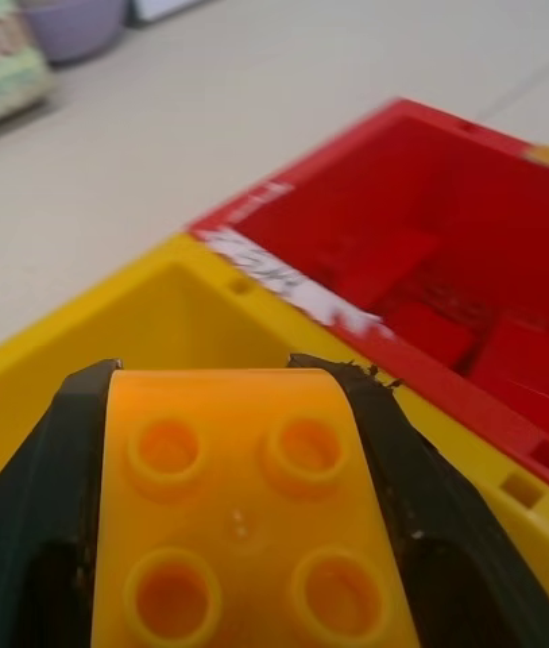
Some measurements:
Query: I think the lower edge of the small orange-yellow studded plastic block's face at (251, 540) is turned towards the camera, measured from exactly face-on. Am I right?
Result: yes
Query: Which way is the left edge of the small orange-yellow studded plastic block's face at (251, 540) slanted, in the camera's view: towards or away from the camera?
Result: towards the camera
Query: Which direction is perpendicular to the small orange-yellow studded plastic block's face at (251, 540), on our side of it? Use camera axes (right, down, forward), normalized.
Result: [0.19, -0.53, -0.82]
